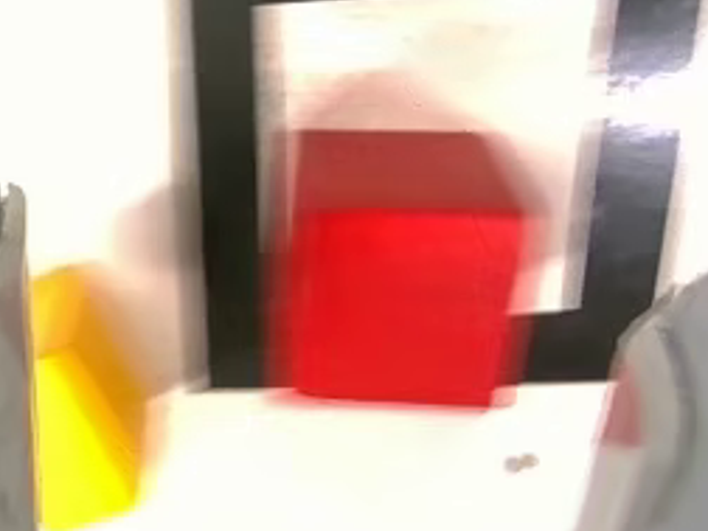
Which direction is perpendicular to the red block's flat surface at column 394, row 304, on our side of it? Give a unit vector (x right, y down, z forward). (0.05, 0.49, -0.87)
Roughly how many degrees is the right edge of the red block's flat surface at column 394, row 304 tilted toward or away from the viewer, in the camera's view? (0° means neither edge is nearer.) Away by 5°
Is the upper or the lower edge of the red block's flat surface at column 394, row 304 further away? Lower
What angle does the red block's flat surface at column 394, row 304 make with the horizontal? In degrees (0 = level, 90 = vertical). 4°
